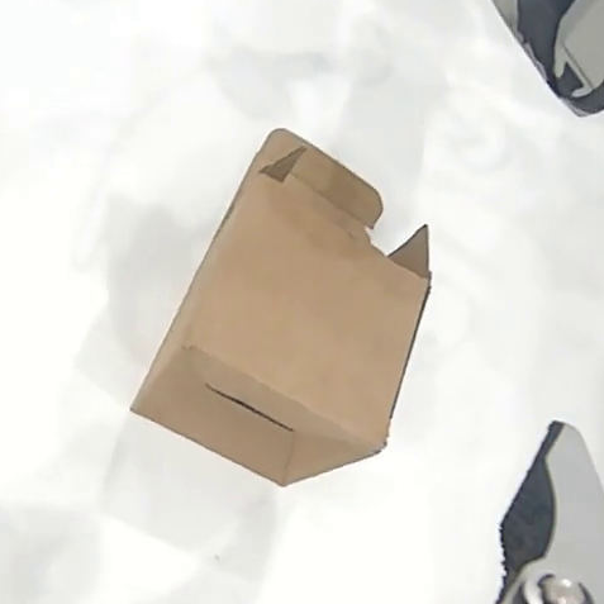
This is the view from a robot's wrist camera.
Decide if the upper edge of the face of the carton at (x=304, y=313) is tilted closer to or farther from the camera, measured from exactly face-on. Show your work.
Normal (right, down, forward): [0.47, -0.39, -0.79]
Result: farther from the camera
